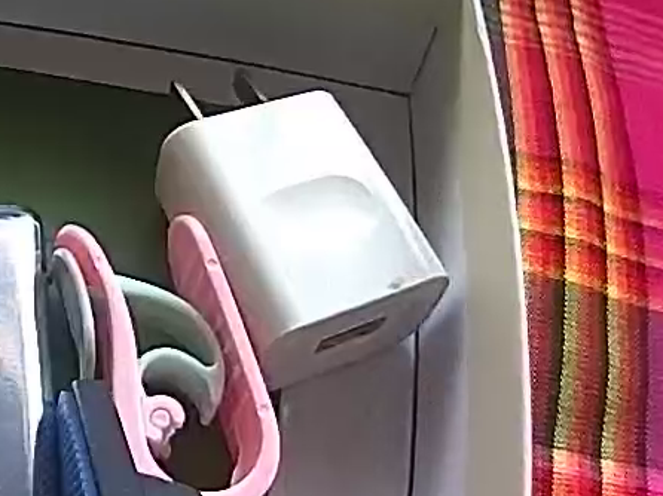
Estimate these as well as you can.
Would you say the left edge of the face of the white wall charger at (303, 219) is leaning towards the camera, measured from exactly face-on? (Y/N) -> Y
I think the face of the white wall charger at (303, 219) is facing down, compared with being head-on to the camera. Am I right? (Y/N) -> N
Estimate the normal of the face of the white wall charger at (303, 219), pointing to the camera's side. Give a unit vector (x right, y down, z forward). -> [0.26, -0.55, -0.79]
